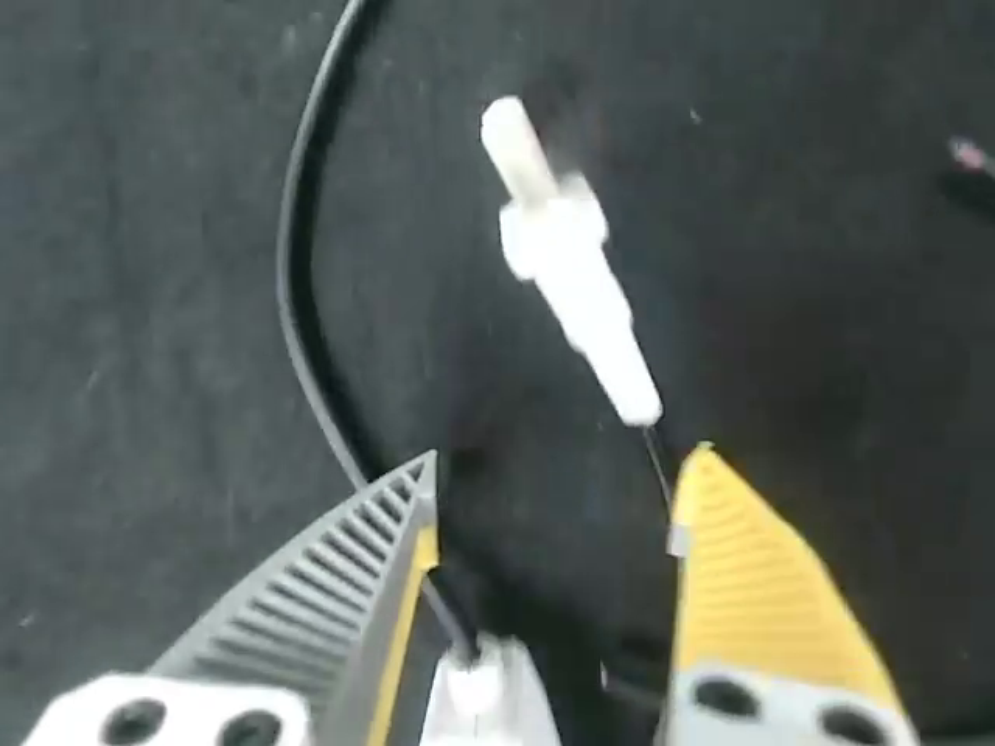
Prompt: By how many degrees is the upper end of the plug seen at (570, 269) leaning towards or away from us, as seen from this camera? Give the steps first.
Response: Ends: upper (490, 103); lower (647, 428)
Axis, lower to upper (right, down, forward): (-0.45, -0.83, -0.31)
Result: 14 degrees towards

